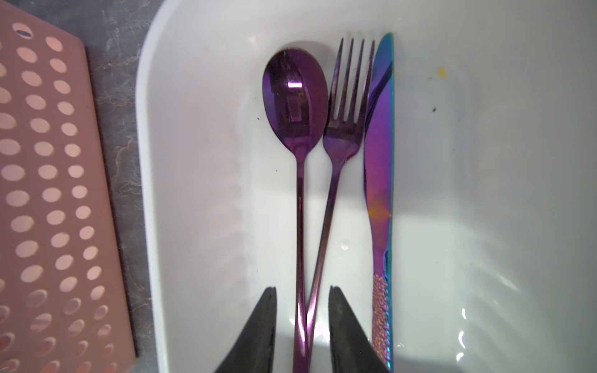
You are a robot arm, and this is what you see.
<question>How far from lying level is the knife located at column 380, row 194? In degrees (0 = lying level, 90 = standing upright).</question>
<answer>1 degree.</answer>
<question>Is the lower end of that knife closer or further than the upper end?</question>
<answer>Further.</answer>
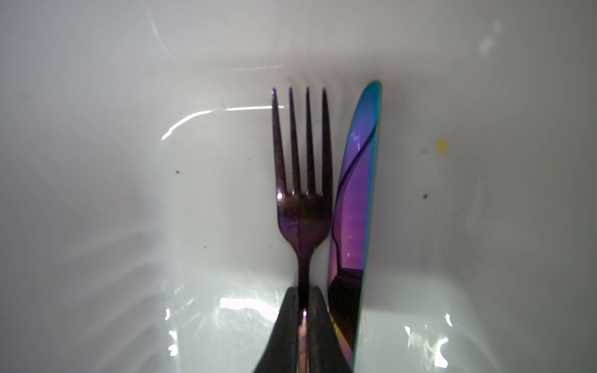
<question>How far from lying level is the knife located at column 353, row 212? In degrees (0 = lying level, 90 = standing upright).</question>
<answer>2 degrees.</answer>
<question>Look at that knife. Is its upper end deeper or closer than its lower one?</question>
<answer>Closer.</answer>
